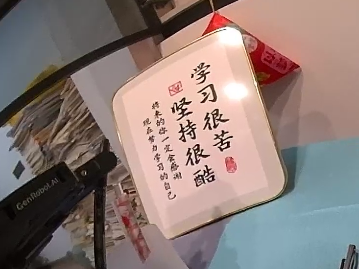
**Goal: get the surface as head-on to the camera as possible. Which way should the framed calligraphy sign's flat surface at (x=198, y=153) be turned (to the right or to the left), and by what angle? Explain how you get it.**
Normal (right, down, forward): [-0.47, -0.08, -0.88]
Result: turn it right by 25°

